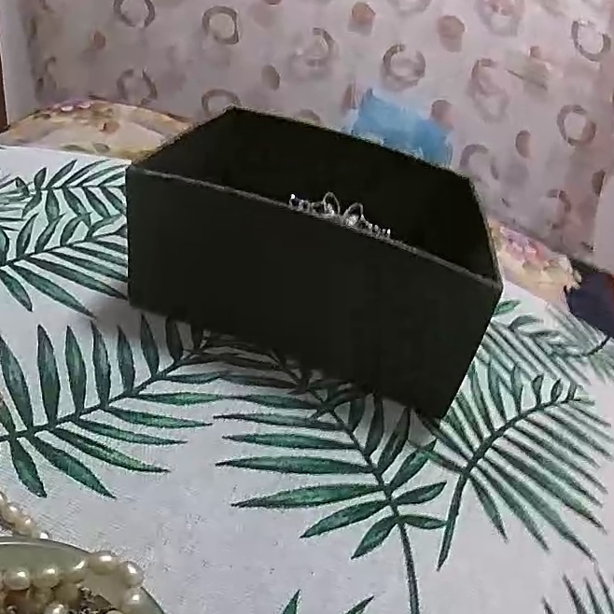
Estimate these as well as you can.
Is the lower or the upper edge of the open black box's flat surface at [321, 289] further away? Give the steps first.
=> Normal (right, down, forward): (-0.21, 0.49, -0.85)
Result: lower
